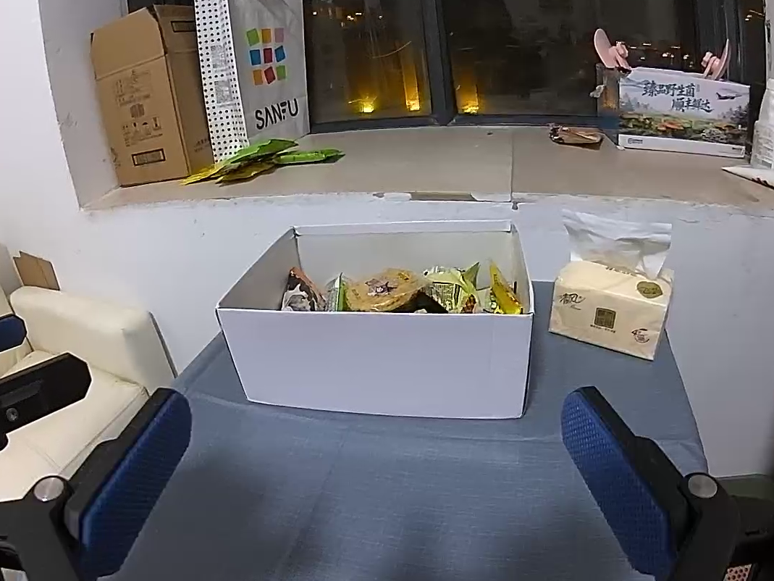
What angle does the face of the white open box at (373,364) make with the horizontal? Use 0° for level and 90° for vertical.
90°

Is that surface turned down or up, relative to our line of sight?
Down

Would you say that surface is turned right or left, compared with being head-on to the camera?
Left

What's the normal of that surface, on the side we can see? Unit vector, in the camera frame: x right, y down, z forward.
x=-0.18, y=0.51, z=-0.84

